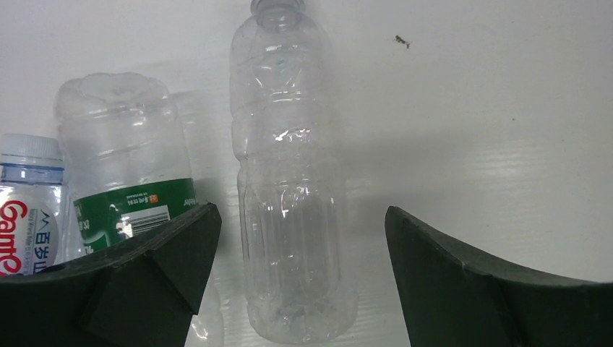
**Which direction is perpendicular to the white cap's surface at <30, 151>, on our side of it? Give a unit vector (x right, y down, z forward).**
[0.19, -0.36, -0.91]

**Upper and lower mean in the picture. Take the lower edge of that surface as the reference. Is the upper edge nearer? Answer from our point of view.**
No.

